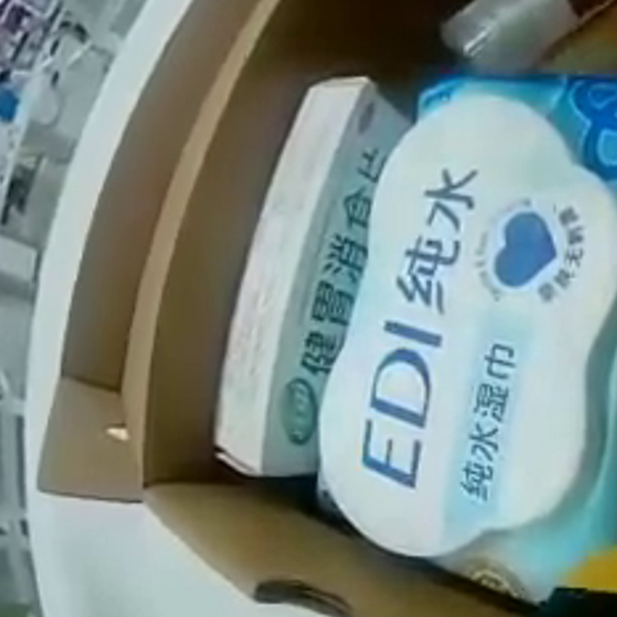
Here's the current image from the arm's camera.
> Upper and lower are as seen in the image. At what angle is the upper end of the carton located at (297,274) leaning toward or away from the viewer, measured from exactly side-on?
3 deg away from the viewer
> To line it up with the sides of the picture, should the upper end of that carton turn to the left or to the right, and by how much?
turn it 15 deg to the left
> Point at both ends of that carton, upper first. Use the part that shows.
(368,81) and (259,477)
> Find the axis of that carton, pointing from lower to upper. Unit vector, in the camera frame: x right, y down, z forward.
x=0.27, y=-0.96, z=0.01
